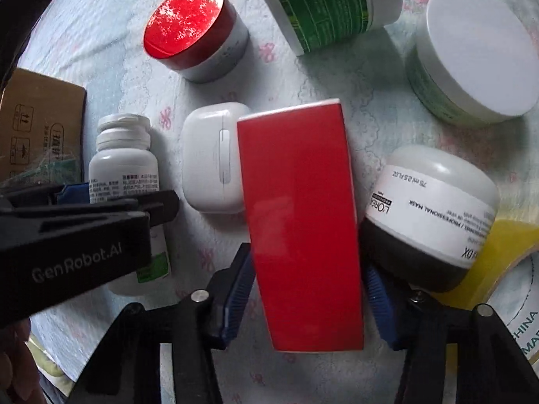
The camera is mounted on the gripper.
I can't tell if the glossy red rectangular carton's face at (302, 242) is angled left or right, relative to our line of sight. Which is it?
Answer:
Left.
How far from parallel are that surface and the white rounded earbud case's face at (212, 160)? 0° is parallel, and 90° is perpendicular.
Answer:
3°.
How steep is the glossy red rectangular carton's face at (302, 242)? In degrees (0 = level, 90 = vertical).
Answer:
3°.
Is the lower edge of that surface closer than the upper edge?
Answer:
No.
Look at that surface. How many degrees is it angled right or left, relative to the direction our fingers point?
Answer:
9° left.
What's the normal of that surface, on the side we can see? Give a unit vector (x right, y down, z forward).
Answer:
(-0.30, 0.14, -0.94)
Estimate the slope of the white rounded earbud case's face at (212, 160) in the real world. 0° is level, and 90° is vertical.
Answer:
1°.
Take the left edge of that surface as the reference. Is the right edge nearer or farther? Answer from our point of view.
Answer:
Nearer.
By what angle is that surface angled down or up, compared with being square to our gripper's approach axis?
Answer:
12° up.
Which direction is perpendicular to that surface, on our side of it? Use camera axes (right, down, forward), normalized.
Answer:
(-0.28, 0.09, -0.95)
